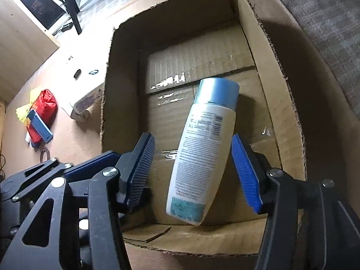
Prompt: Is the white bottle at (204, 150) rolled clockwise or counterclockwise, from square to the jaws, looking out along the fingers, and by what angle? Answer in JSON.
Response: {"direction": "clockwise", "degrees": 18}

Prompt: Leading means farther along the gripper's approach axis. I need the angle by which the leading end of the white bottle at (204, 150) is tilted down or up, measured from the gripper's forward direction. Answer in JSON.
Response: {"direction": "up", "degrees": 54}

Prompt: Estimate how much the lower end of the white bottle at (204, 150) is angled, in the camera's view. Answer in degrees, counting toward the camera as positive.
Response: 4

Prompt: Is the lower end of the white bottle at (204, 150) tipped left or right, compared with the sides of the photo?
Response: left

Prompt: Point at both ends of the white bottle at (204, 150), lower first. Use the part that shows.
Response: (183, 221) and (222, 77)

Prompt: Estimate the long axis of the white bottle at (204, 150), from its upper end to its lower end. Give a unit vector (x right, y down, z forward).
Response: x=-0.28, y=0.96, z=-0.10

